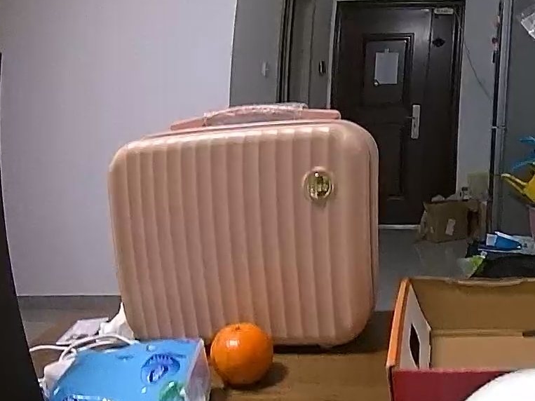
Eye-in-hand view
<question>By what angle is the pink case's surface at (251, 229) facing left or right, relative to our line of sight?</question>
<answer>Left by 19°</answer>
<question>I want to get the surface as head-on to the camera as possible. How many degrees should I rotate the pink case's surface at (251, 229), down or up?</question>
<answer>Turn it up by 12°</answer>
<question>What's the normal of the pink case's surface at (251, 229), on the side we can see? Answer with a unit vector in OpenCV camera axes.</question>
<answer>[-0.29, 0.14, -0.95]</answer>
